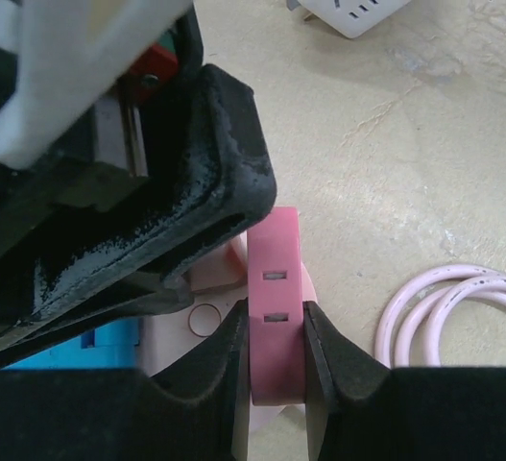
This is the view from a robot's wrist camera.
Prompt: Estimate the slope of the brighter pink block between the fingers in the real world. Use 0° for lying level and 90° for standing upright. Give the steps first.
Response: Ends: upper [271, 207]; lower [278, 403]
Axis, lower to upper (right, down, forward): [-0.02, -0.97, 0.26]
Up: [-0.08, -0.25, -0.96]
Result: 0°

